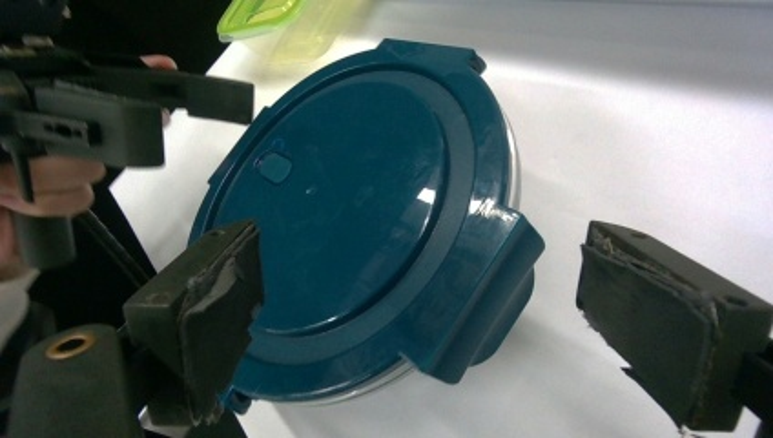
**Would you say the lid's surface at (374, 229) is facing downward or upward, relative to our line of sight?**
Up.

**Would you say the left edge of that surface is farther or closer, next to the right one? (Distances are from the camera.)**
Farther.

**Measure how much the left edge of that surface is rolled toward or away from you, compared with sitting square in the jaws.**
30° away.

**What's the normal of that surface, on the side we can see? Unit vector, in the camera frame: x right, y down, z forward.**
(-0.49, -0.42, -0.77)

